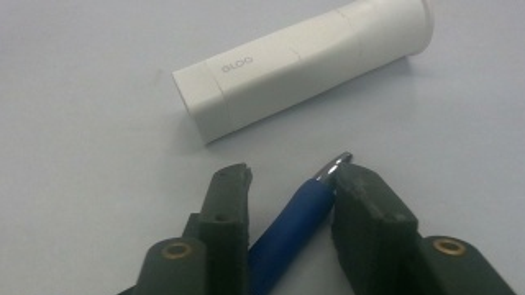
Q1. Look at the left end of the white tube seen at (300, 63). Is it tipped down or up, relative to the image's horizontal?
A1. Down

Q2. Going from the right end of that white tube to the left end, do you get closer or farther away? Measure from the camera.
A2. Closer

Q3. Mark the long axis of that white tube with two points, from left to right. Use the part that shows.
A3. (186, 108) and (431, 12)

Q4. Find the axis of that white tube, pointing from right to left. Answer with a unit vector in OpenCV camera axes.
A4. (-0.91, 0.38, -0.16)

